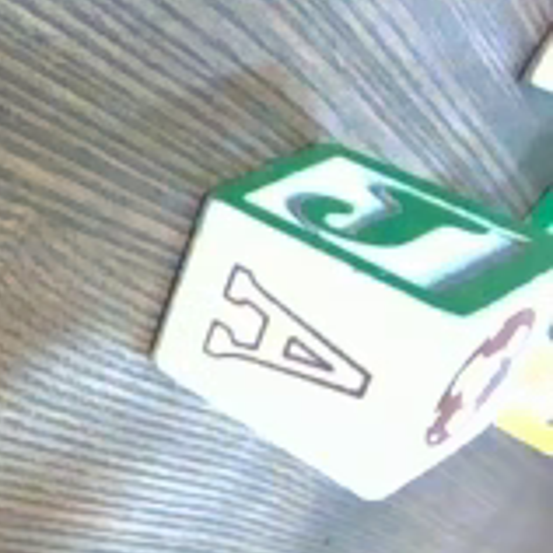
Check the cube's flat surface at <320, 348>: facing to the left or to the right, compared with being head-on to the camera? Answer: To the left
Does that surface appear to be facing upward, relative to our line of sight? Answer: No
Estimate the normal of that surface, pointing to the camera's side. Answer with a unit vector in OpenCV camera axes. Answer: x=-0.48, y=0.33, z=-0.81
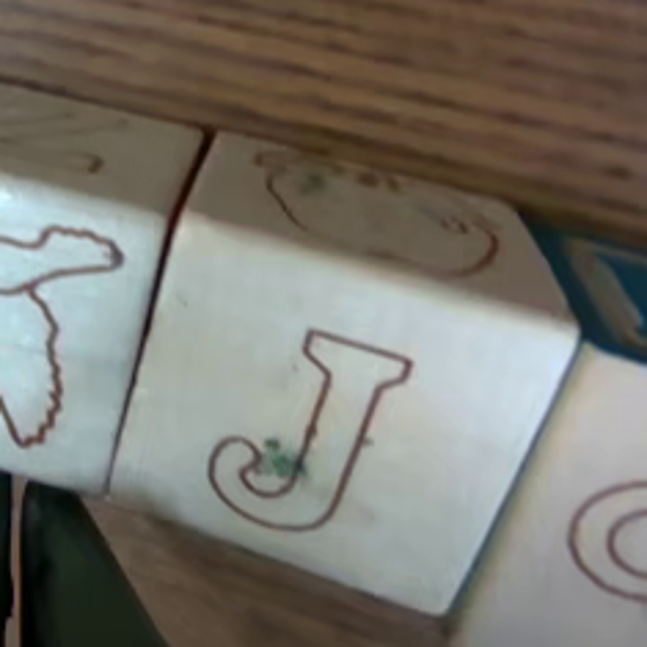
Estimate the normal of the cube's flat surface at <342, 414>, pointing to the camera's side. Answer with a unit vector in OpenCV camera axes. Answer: x=-0.02, y=0.44, z=-0.90
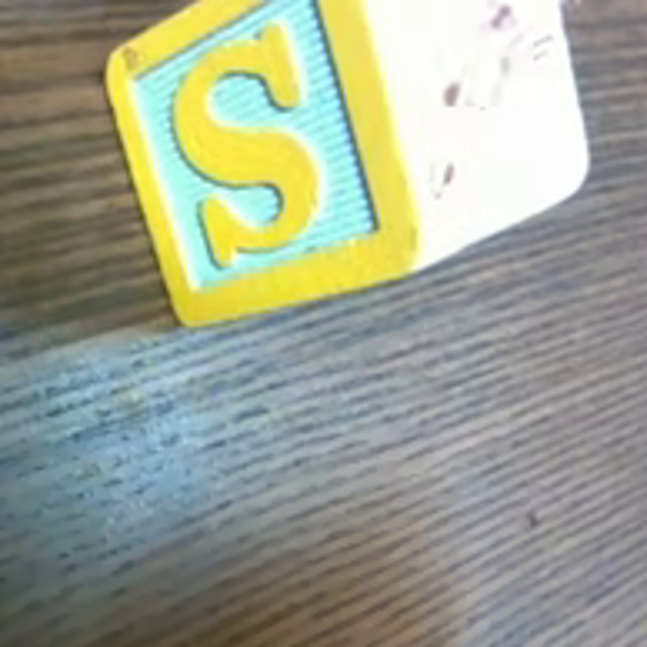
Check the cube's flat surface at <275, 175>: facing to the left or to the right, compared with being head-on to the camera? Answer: To the left
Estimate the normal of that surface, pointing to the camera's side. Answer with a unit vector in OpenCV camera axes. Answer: x=-0.56, y=0.27, z=-0.78
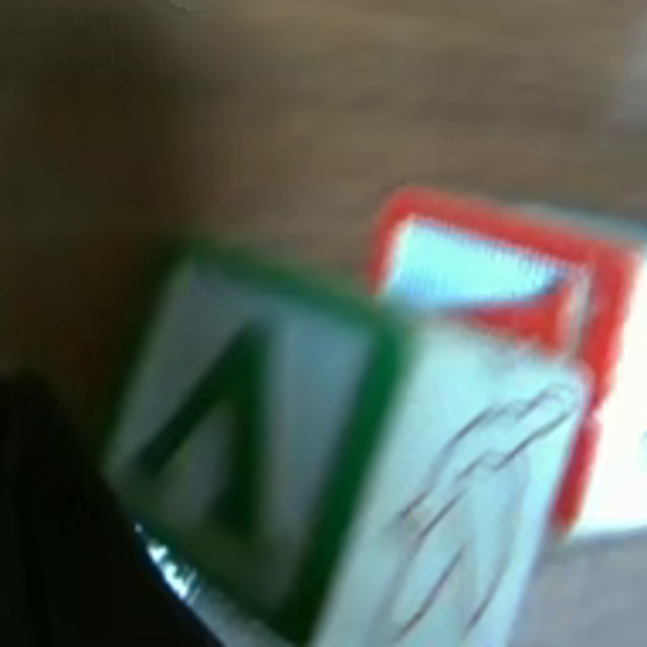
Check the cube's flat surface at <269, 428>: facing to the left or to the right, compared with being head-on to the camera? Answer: To the left
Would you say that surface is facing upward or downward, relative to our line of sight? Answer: Upward
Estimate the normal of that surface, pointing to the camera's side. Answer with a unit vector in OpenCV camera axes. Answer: x=-0.51, y=-0.22, z=-0.83
